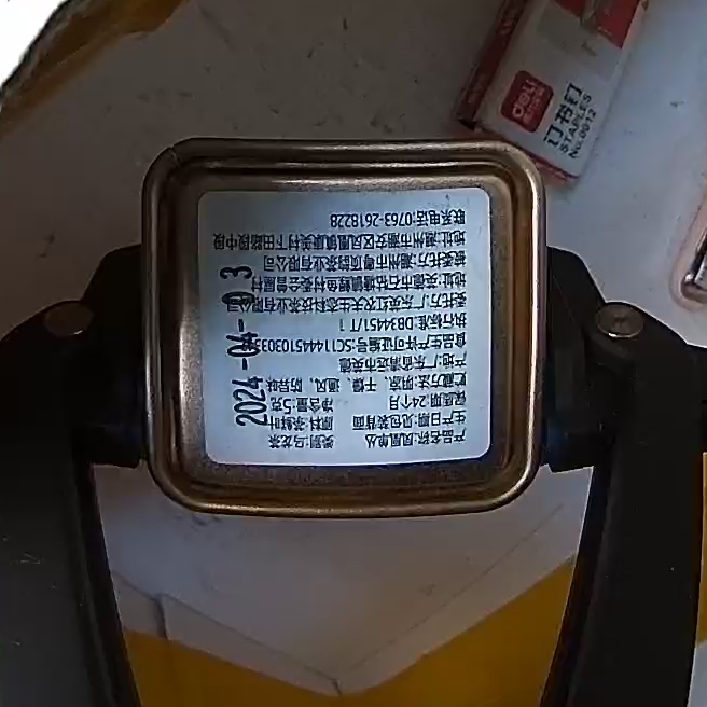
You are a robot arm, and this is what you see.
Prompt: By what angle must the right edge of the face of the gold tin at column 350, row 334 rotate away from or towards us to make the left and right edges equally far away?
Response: turn it 4 deg towards us

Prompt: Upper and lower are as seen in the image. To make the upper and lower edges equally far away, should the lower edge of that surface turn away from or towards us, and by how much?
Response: turn it 12 deg towards us

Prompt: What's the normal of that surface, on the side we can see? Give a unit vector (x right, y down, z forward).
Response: [0.08, 0.24, -0.97]

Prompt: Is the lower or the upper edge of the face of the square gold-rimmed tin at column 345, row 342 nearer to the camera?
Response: the upper edge

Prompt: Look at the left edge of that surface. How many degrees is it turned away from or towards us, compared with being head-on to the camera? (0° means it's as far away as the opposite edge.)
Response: 4 deg towards us

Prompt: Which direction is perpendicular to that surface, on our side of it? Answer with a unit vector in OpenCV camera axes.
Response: [0.08, 0.24, -0.97]

